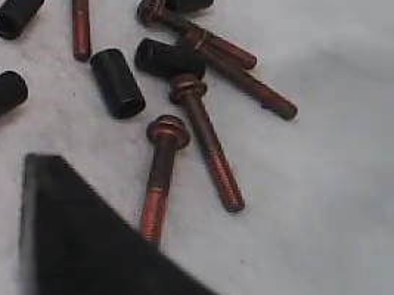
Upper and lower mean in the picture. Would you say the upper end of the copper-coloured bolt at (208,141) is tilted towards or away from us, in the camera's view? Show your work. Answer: Ends: upper (181,75); lower (237,211)
Axis, lower to upper (right, down, forward): [-0.28, -0.84, 0.46]
Result: away
